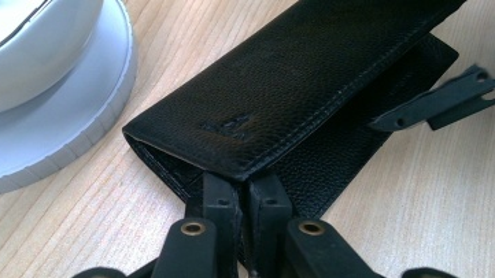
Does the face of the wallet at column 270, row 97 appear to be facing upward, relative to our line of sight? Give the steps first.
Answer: Normal (right, down, forward): x=-0.20, y=-0.69, z=-0.69
Result: yes
